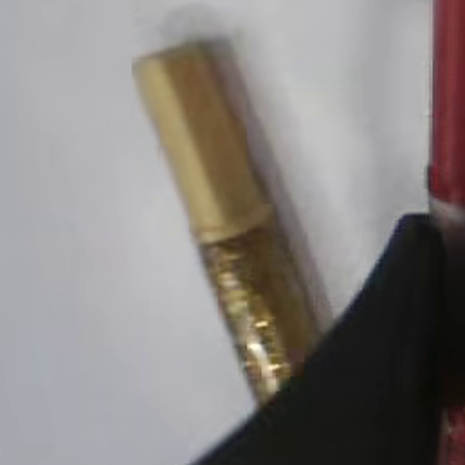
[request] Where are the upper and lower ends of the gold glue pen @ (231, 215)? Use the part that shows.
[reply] (166, 49) and (297, 385)
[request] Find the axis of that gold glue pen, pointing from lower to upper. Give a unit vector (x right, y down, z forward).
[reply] (-0.36, -0.90, -0.24)
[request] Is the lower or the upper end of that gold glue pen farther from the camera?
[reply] lower
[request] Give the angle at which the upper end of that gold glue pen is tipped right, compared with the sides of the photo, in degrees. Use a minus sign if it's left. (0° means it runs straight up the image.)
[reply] -21
